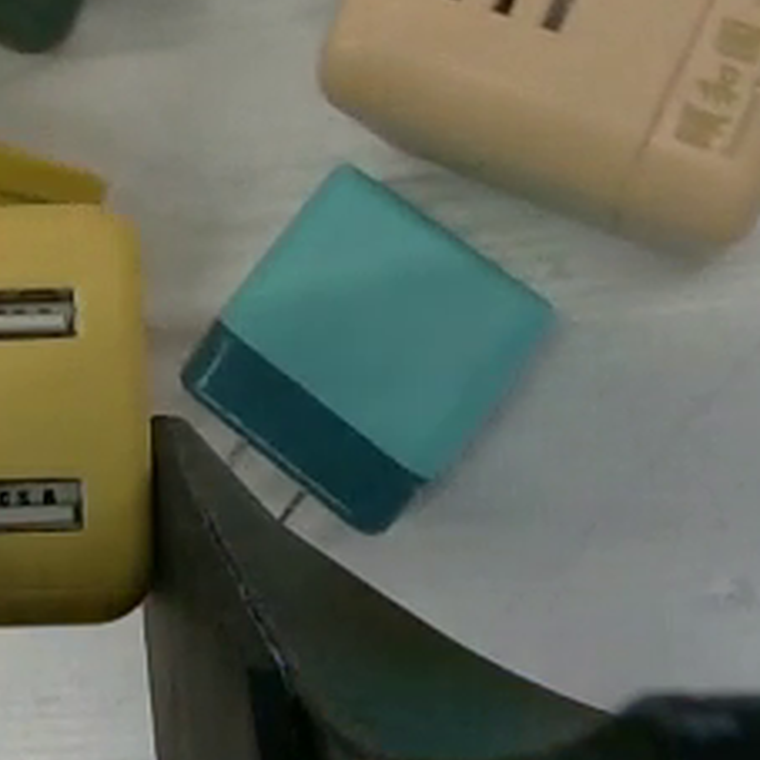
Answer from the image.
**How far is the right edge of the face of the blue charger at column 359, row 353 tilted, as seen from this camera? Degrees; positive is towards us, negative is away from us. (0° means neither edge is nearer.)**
11

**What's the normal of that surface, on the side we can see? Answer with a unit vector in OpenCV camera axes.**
(-0.17, 0.04, -0.98)

